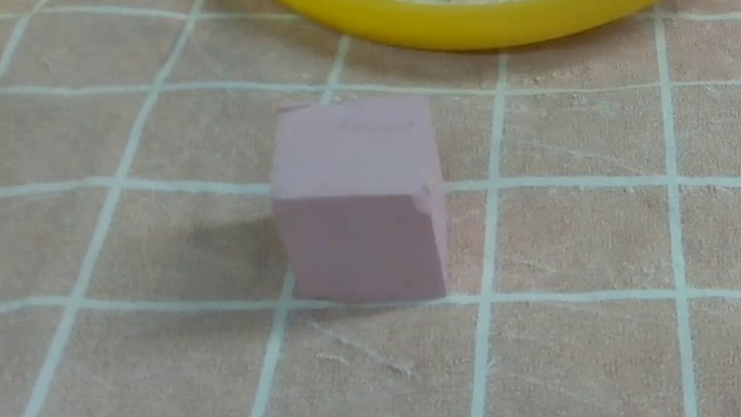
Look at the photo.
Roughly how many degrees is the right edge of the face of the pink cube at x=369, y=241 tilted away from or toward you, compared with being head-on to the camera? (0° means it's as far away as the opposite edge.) 6 degrees toward me
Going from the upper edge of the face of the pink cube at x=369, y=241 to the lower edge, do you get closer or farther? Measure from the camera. Farther
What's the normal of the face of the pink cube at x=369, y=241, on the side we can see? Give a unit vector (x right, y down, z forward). [-0.08, 0.67, -0.74]
